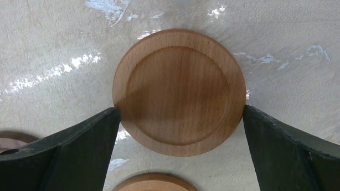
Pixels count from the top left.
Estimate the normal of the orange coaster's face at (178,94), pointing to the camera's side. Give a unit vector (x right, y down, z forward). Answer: (-0.06, 0.32, -0.94)
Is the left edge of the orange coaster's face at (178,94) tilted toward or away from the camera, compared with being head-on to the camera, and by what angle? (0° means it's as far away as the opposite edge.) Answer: 2° away.
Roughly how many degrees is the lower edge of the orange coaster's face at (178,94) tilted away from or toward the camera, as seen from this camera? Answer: 19° away.
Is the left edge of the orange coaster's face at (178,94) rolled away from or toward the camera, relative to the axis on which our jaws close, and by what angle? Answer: 1° away.
